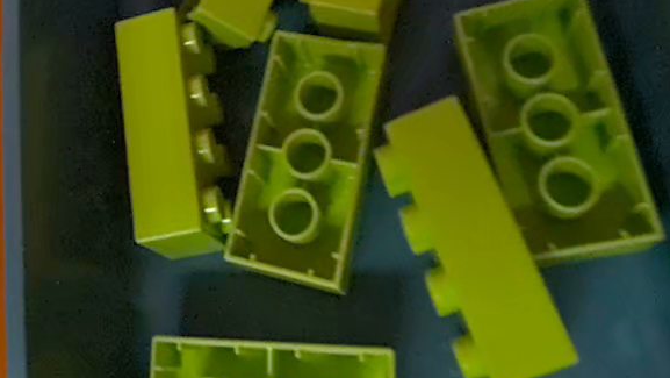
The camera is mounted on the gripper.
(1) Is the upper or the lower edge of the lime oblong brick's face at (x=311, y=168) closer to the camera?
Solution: lower
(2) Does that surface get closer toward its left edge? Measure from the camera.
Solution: nope
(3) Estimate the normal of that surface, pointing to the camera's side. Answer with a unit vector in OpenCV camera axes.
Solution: [-0.13, -0.19, -0.97]
